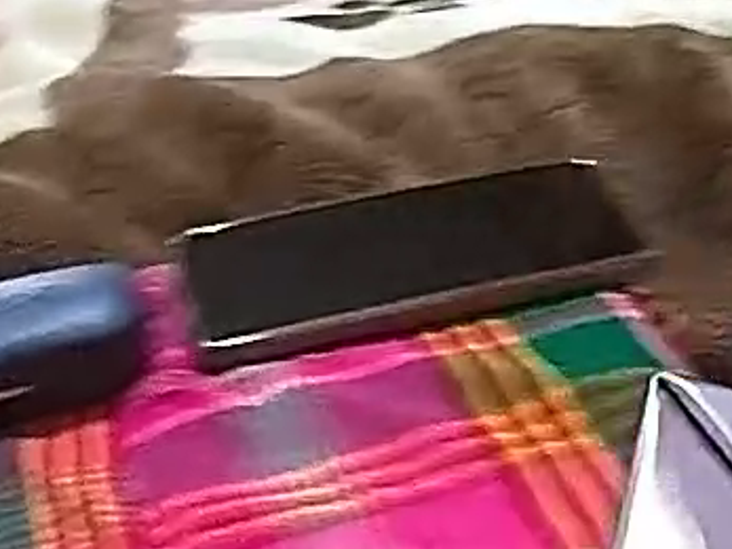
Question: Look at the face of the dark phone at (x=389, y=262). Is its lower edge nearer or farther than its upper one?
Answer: nearer

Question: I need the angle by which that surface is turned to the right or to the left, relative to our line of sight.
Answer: 7 deg to the left

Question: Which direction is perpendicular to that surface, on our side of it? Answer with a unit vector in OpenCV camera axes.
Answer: [-0.07, -0.83, -0.55]

